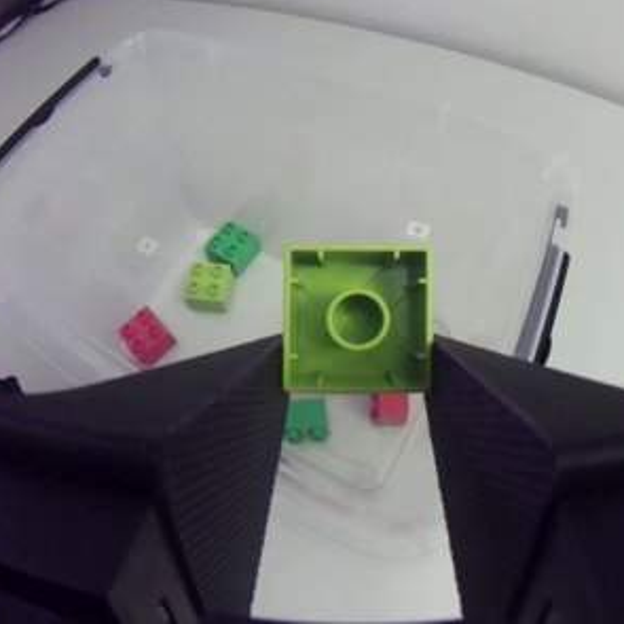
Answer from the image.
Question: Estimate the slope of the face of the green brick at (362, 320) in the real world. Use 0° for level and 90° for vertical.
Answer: 17 degrees.

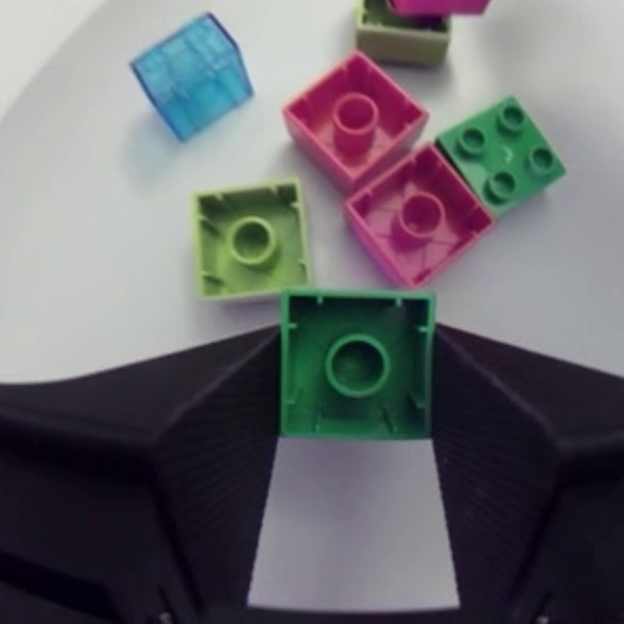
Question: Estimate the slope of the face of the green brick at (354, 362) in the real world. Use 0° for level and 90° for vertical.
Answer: 5 degrees.

